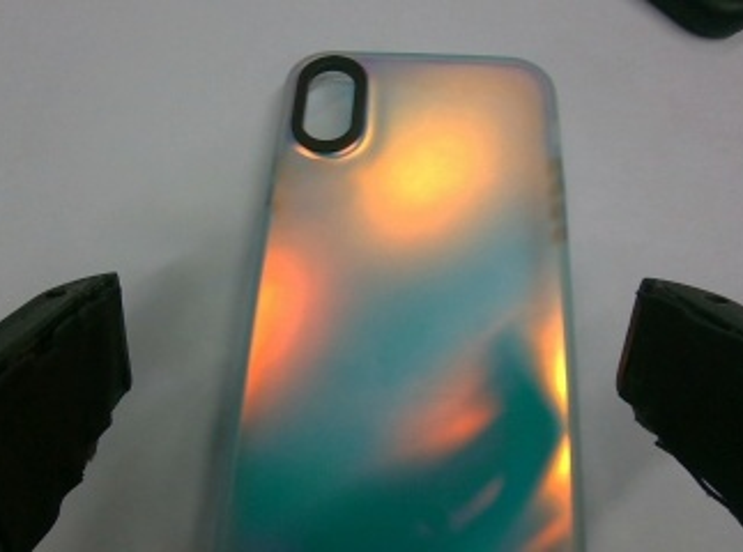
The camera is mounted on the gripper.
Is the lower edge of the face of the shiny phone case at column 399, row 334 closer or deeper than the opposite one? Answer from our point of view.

closer

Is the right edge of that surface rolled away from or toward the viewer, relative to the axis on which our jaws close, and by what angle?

1° toward

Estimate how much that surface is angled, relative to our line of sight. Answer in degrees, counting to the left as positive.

-7

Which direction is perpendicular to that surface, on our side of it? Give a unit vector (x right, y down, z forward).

x=0.06, y=-0.33, z=-0.94

